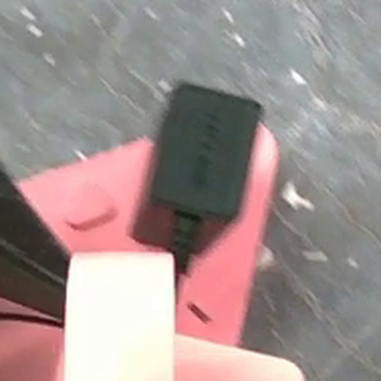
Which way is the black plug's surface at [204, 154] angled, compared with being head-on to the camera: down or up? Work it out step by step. Normal (right, down, forward): (0.15, -0.29, -0.94)
Result: up
